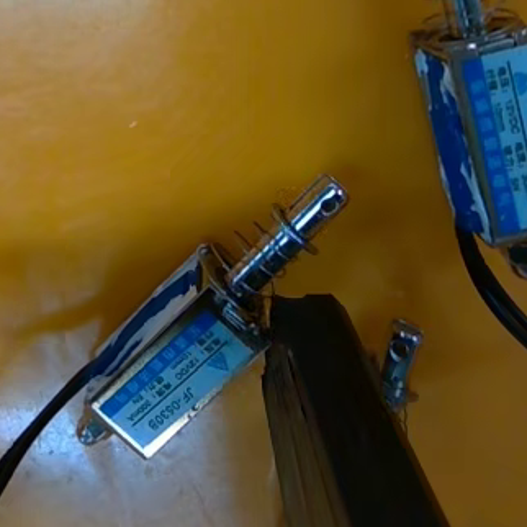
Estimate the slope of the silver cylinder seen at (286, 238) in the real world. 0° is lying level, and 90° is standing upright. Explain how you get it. Ends: upper (339, 184); lower (231, 294)
Axis, lower to upper (right, down, forward): x=0.70, y=-0.68, z=-0.20
Up: x=0.10, y=0.48, z=-0.87
Result: 5°.
